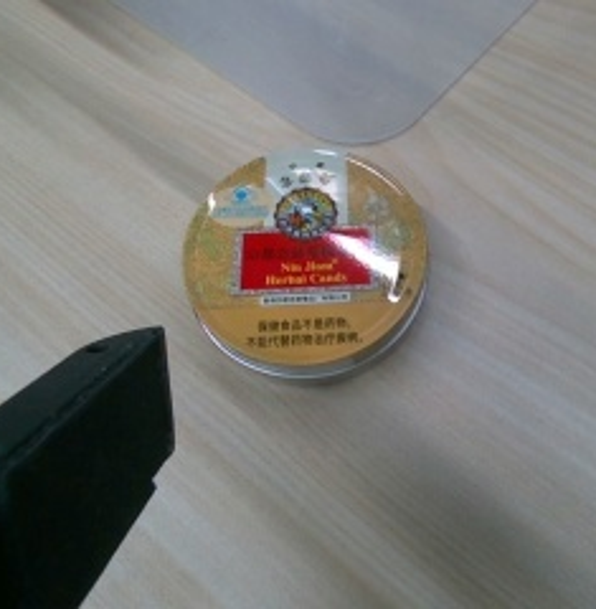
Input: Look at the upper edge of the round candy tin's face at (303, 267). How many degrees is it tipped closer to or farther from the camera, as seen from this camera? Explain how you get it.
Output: Normal (right, down, forward): (-0.13, -0.39, -0.91)
Result: 27 degrees farther
